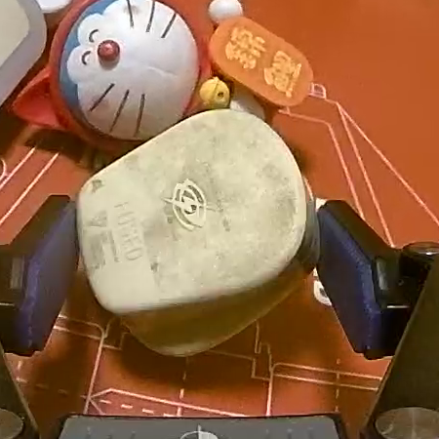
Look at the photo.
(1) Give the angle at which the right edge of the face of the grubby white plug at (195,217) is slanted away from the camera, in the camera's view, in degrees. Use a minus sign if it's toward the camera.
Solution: -21
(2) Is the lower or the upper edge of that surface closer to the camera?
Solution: lower
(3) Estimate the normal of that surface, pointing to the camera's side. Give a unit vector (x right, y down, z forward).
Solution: [-0.32, -0.34, -0.89]
